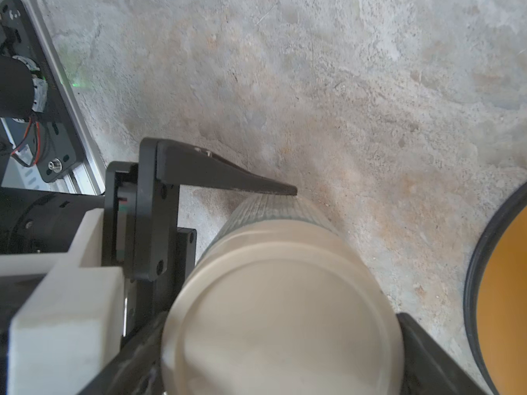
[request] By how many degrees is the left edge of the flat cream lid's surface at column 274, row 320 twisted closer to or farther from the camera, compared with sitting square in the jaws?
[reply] 2 degrees farther
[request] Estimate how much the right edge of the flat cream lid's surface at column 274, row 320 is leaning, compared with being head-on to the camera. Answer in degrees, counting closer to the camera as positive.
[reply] 5
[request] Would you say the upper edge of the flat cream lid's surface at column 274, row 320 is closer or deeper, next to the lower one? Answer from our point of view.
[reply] closer
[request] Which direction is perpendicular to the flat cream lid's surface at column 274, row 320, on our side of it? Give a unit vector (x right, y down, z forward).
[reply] (-0.11, 0.19, -0.98)
